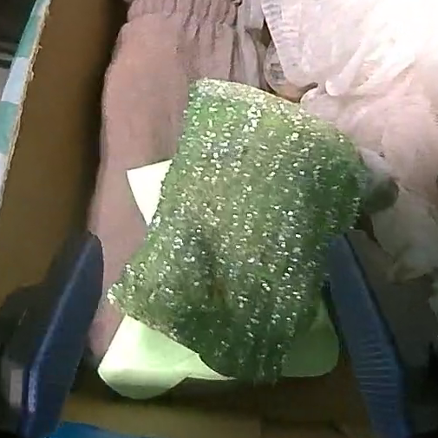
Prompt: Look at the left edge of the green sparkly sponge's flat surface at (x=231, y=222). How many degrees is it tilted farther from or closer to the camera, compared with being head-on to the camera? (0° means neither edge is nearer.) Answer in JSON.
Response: {"direction": "farther", "degrees": 18}

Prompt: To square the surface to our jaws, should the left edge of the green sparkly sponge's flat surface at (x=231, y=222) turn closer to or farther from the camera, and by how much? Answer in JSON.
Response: {"turn": "closer", "degrees": 21}

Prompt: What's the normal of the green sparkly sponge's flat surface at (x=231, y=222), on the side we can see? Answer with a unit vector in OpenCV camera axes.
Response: (-0.34, -0.01, -0.94)

